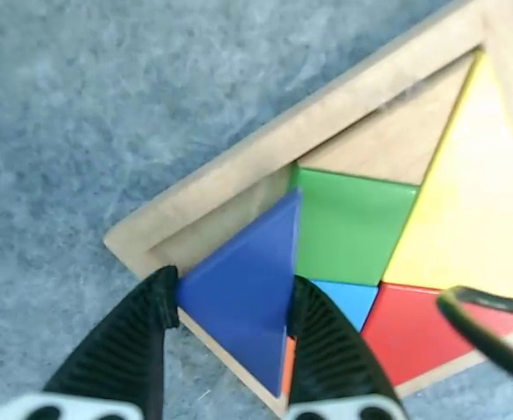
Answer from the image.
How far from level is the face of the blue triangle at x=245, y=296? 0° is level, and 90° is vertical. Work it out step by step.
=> Normal (right, down, forward): (0.03, 0.43, -0.90)
Up: (0.10, 0.46, -0.88)
Result: 4°
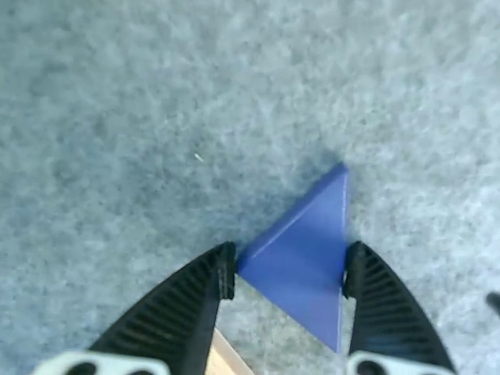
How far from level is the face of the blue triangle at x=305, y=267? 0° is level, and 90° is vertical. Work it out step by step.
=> Normal (right, down, forward): (-0.09, 0.34, -0.93)
Up: (-0.09, 0.33, -0.94)
Result: 1°
